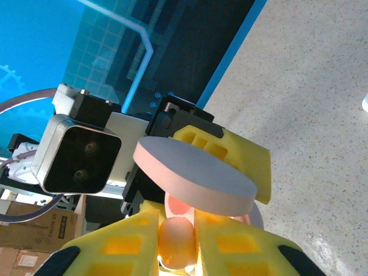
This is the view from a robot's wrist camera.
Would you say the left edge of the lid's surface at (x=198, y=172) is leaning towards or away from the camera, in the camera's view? Towards the camera
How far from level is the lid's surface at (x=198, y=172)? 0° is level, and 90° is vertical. 81°
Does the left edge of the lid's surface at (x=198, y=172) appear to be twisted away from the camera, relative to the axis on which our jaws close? No
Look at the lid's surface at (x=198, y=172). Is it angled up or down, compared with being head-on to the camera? Up
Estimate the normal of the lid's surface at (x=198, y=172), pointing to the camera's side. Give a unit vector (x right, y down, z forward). [0.28, -0.91, -0.29]
